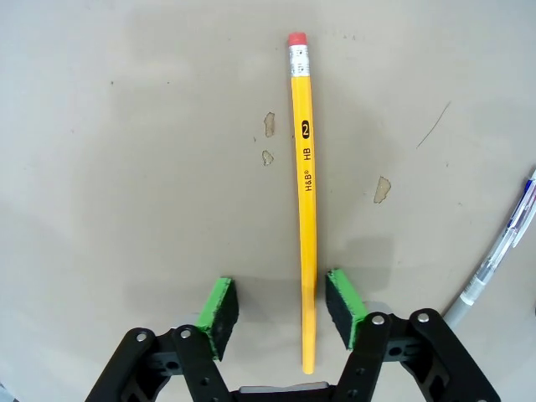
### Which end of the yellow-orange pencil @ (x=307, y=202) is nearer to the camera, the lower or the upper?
The upper end.

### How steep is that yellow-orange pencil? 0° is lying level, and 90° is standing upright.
0 deg.

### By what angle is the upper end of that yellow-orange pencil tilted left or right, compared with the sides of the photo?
Left by 2 deg.

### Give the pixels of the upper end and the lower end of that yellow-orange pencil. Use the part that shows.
(x=297, y=32) and (x=307, y=373)

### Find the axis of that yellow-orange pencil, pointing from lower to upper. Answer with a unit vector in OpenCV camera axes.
x=-0.08, y=-0.93, z=-0.36

